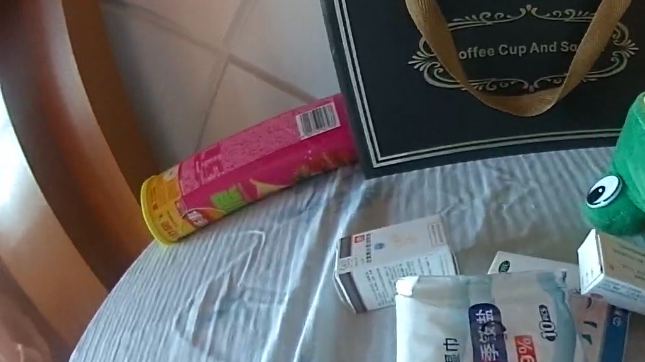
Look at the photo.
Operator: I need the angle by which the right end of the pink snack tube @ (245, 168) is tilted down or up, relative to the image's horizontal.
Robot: up by 27 deg
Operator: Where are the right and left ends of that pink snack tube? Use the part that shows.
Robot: (350, 122) and (147, 225)
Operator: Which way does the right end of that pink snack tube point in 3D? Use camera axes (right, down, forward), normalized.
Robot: x=0.93, y=-0.37, z=-0.06
